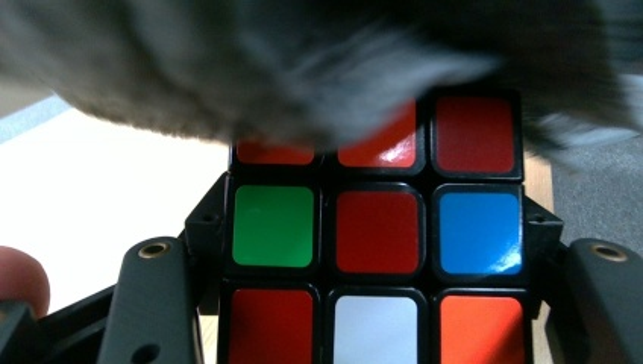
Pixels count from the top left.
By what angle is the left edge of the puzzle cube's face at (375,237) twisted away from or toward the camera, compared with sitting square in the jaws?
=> away by 3 degrees
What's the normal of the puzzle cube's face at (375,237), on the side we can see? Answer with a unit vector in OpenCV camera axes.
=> x=-0.05, y=-0.18, z=-0.98
